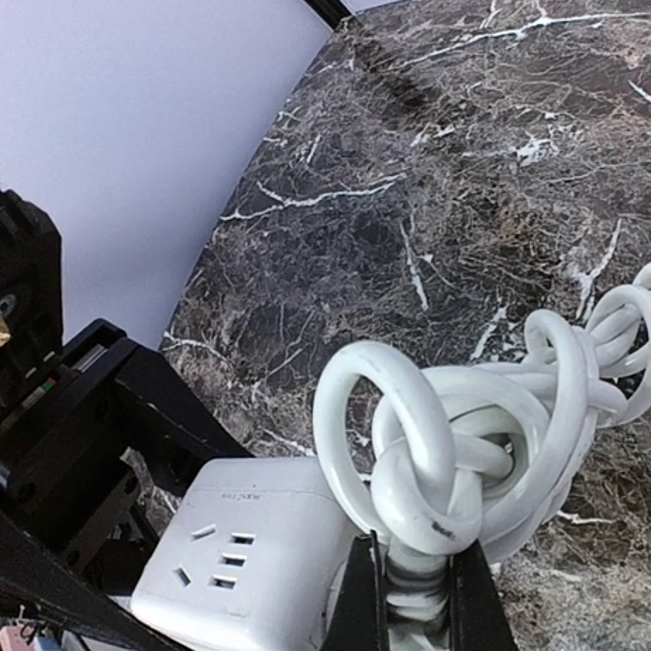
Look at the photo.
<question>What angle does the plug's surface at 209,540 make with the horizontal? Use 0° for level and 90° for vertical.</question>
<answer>33 degrees.</answer>
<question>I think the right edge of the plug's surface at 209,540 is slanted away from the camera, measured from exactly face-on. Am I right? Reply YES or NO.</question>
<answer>NO</answer>
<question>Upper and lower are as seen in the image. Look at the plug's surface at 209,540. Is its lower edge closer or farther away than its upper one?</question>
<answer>Closer.</answer>
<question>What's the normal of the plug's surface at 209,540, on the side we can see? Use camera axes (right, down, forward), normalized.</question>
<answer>[-0.41, -0.80, -0.45]</answer>
